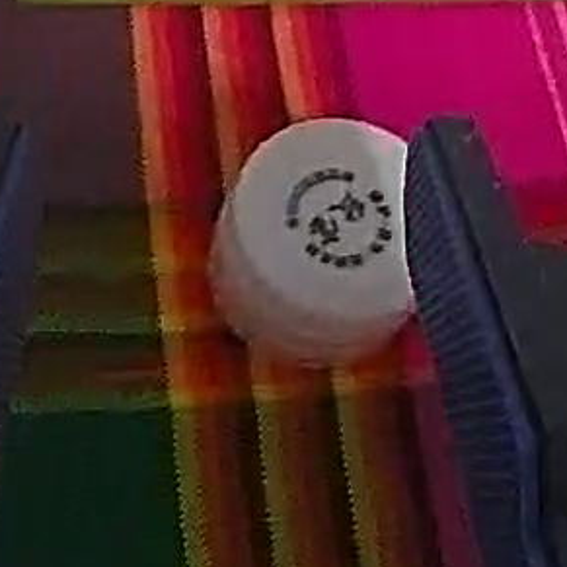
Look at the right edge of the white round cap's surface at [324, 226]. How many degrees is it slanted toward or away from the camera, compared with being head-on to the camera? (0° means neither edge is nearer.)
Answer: away from the camera by 17 degrees
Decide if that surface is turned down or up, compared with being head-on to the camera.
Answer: up
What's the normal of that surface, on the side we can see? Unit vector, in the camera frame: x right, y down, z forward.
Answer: (0.23, -0.36, -0.91)
